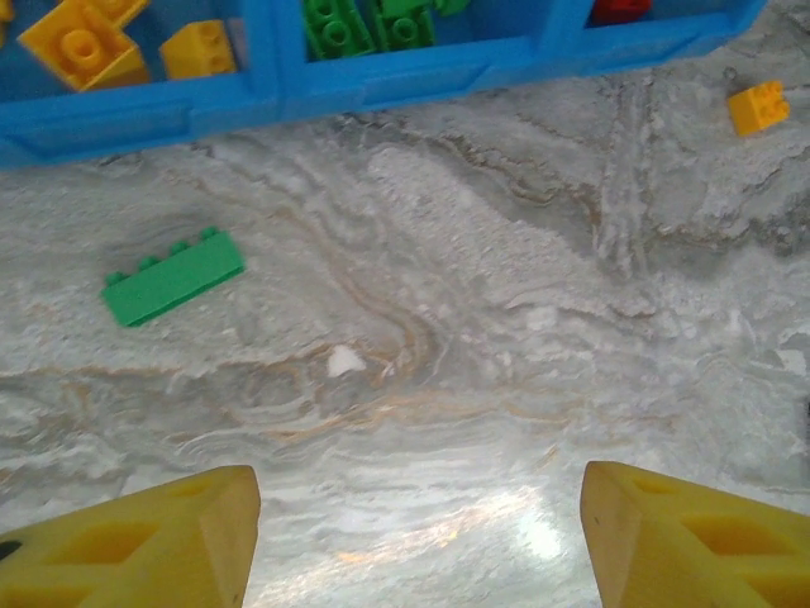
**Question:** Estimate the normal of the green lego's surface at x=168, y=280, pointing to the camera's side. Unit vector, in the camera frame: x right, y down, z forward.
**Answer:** [0.29, -0.03, -0.96]

